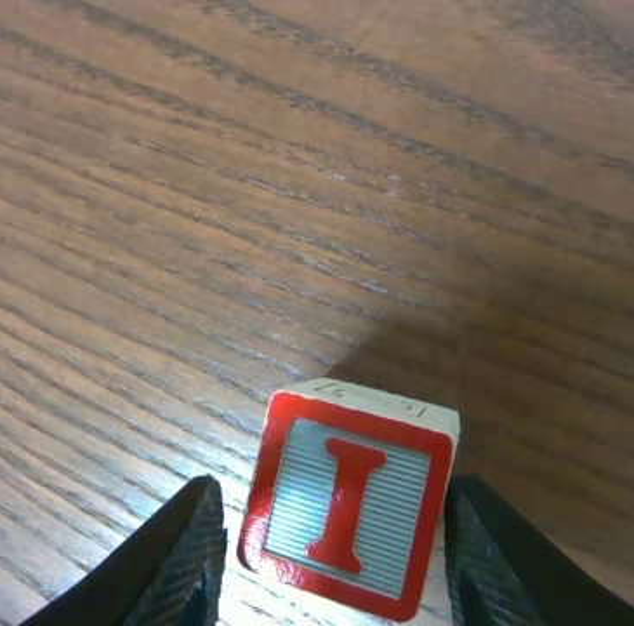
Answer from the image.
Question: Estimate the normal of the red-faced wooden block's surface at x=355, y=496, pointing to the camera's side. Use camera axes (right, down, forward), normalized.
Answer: (-0.20, -0.10, -0.97)

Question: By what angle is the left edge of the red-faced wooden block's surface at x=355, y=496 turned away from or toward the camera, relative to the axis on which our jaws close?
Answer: 10° away

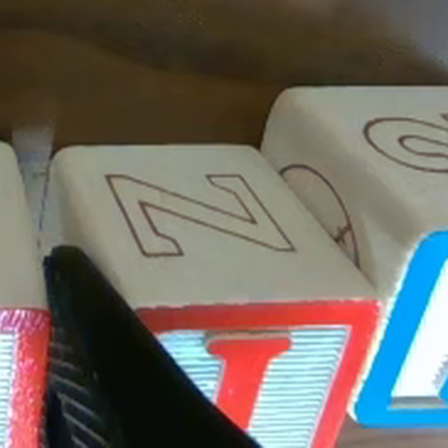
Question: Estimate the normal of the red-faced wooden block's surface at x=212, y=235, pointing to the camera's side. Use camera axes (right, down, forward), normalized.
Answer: (0.22, -0.78, -0.58)

